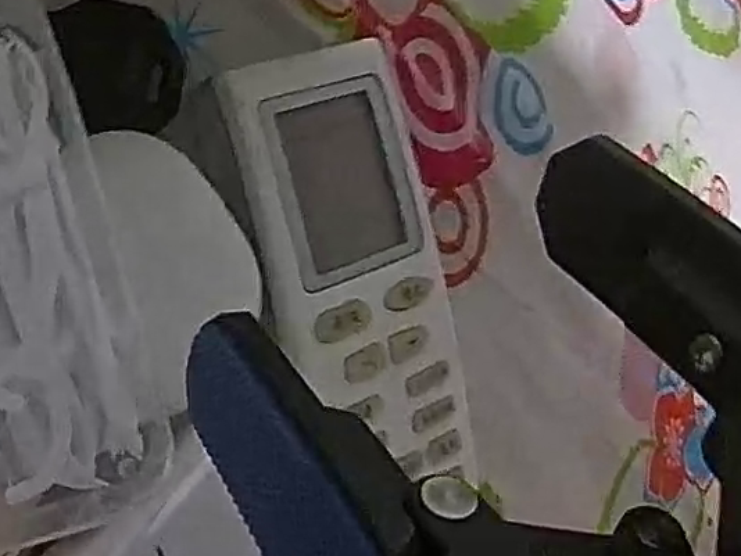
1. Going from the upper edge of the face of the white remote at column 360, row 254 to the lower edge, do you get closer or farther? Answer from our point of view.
closer
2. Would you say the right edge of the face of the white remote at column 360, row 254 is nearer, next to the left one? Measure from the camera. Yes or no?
no
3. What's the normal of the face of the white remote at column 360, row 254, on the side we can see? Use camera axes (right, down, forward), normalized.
x=0.61, y=-0.09, z=-0.79
